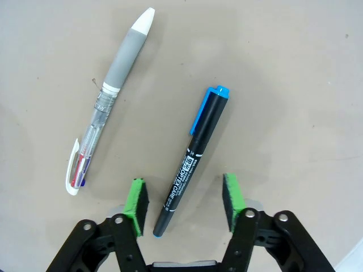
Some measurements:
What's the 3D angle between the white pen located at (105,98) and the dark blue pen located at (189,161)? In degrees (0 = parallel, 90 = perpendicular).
10 degrees.
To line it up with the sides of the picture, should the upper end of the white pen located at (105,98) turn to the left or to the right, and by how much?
Turn it to the left by 24 degrees.
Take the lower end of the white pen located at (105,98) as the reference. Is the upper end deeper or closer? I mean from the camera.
Closer.
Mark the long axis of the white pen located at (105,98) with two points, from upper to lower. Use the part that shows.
(152,8) and (71,194)
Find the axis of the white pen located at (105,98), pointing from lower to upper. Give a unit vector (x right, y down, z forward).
(0.50, -0.81, -0.30)
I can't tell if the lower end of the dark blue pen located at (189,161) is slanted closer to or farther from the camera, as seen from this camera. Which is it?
Farther from the camera.
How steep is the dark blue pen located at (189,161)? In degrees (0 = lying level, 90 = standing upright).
0 degrees.
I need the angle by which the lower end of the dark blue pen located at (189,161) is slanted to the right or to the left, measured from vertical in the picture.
To the left by 23 degrees.
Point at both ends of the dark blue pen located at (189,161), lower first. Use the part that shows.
(156,236) and (221,86)
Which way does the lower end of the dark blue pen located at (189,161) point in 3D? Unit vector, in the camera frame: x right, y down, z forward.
(-0.34, 0.88, 0.33)
